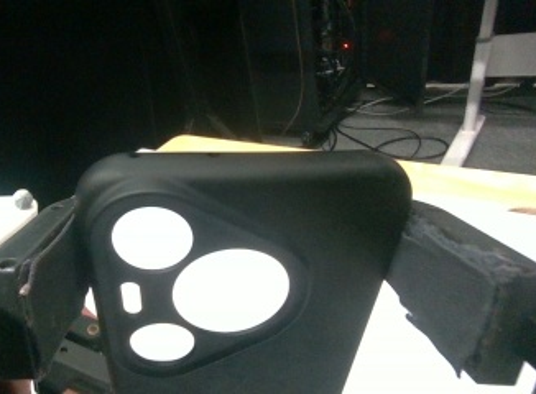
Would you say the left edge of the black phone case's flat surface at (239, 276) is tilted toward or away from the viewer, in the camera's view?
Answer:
Toward the viewer
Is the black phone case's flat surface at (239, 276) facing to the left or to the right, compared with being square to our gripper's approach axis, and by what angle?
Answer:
To the right by 5°
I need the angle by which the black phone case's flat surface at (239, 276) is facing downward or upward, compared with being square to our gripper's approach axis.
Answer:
Downward by 3°
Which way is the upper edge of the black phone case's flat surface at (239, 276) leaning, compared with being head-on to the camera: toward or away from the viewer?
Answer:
Toward the viewer
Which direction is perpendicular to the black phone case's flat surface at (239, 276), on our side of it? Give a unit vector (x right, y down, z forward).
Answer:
[0.25, 0.36, -0.90]
